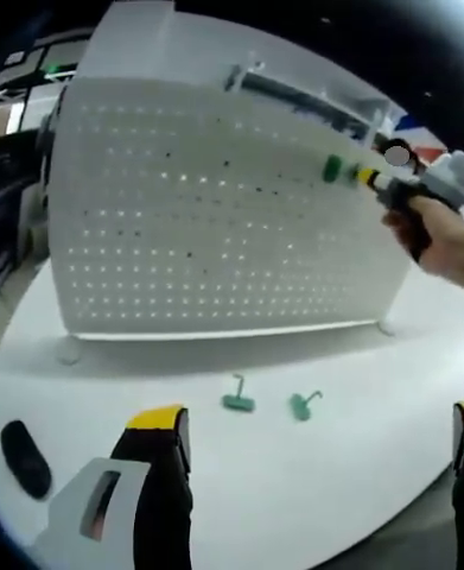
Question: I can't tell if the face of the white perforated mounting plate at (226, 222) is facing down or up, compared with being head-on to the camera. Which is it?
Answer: Down

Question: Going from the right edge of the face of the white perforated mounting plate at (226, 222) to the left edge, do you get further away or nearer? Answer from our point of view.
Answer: Nearer

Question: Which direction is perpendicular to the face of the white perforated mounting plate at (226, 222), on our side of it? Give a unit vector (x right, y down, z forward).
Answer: x=0.24, y=0.52, z=-0.82

